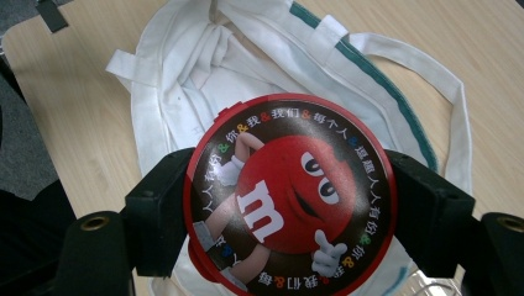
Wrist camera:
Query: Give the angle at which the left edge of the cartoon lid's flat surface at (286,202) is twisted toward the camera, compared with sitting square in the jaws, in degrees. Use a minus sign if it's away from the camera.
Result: 0
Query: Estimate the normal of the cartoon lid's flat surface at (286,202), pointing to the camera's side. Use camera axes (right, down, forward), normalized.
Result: x=0.01, y=-0.07, z=-1.00
